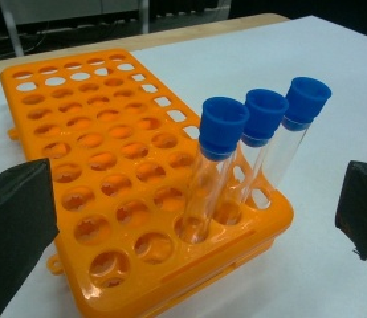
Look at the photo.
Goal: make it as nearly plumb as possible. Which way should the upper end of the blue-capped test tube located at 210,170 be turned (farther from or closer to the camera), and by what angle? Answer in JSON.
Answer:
{"turn": "farther", "degrees": 3}
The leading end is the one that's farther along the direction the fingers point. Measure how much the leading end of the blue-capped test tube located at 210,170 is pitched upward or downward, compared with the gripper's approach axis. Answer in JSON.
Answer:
{"direction": "down", "degrees": 61}
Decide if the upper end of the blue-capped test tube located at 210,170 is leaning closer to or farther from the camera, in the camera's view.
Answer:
closer
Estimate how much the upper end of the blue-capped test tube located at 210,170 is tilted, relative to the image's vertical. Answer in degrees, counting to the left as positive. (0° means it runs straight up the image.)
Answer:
-14
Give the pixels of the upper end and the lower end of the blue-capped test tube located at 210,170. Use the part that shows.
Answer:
228,98 and 191,243
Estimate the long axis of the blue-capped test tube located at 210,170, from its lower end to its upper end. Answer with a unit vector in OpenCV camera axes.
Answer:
(0.10, -0.68, -0.72)
